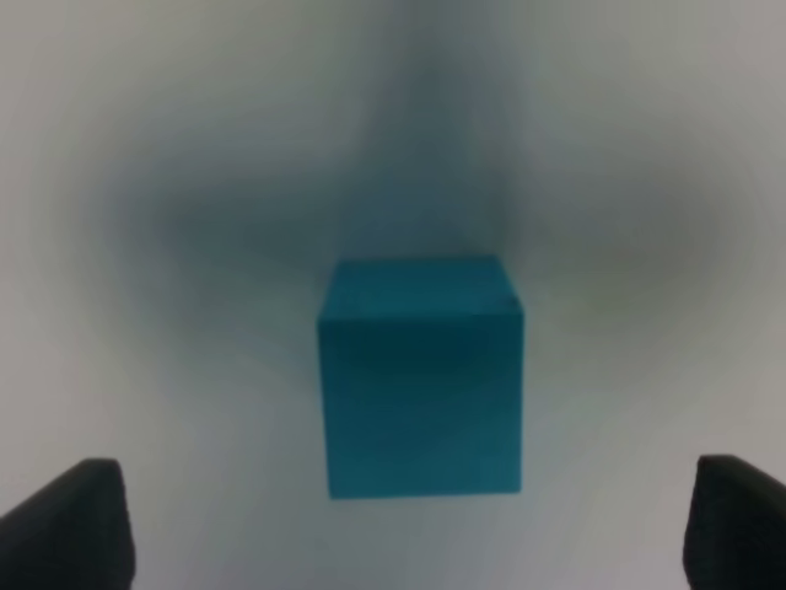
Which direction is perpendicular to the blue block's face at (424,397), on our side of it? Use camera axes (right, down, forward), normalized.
[-0.03, 0.31, -0.95]

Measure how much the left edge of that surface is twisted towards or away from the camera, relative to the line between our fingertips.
2° away from the camera

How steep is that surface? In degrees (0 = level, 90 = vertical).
1°

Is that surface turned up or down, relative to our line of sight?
down

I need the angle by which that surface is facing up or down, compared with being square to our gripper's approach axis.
5° up

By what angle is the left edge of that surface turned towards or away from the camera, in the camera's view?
0°

